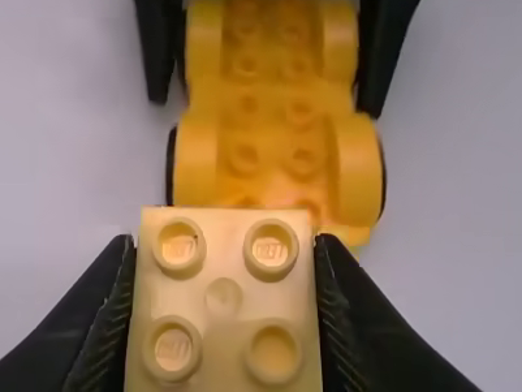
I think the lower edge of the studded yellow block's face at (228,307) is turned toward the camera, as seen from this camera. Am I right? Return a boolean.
true

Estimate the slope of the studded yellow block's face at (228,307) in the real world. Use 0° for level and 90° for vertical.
4 degrees

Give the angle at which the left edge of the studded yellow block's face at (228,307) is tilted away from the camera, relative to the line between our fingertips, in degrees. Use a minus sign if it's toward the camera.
2

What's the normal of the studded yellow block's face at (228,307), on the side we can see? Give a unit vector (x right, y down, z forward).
[0.04, -0.34, -0.94]

